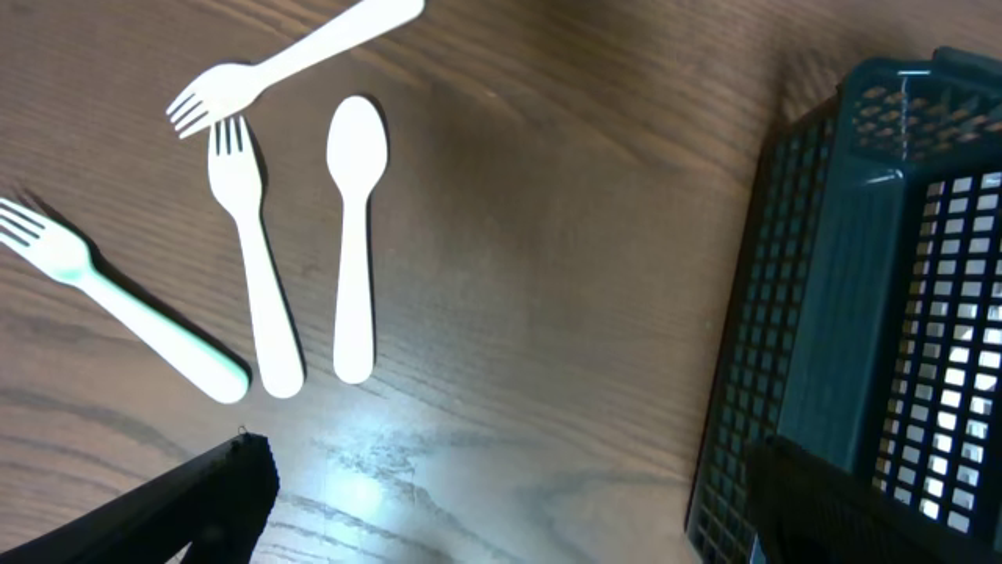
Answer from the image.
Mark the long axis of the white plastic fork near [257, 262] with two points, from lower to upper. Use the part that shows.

[290, 397] and [222, 118]

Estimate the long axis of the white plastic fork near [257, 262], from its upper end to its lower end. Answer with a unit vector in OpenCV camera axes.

(0.22, 0.97, 0.04)

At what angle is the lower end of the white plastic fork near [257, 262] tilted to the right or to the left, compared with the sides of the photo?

14° right

